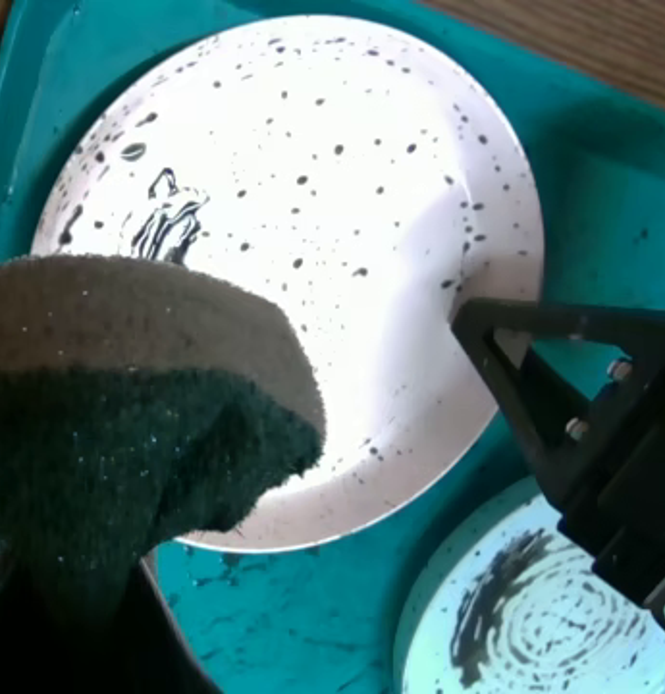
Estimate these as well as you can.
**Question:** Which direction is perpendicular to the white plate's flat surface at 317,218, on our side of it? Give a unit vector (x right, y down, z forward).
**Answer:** [0.48, 0.27, -0.84]

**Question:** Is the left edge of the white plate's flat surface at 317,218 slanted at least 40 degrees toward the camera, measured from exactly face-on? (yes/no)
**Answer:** no

